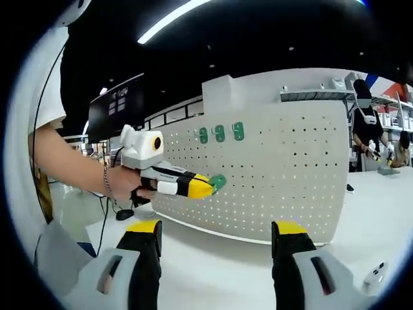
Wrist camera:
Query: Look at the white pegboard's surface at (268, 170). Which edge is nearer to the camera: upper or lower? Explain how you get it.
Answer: Normal (right, down, forward): (-0.54, 0.12, -0.83)
Result: Upper
